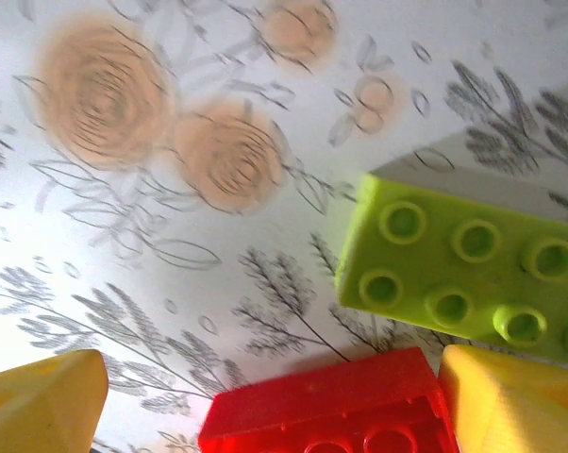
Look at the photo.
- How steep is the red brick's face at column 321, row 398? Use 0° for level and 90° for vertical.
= 87°
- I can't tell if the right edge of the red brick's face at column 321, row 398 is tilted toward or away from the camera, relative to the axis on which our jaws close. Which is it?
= toward
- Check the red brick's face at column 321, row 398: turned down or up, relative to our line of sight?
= up
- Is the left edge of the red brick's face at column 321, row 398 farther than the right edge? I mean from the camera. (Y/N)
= Y
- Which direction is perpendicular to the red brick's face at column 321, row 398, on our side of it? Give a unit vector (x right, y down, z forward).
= x=-0.34, y=-0.92, z=-0.22
